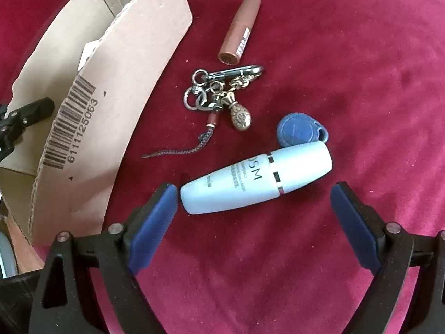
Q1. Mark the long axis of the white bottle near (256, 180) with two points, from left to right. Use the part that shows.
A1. (181, 201) and (329, 154)

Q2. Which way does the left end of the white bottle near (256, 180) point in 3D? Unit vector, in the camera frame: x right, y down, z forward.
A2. [-0.93, 0.30, 0.20]

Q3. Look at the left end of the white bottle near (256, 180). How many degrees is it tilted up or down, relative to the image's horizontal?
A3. 18° down

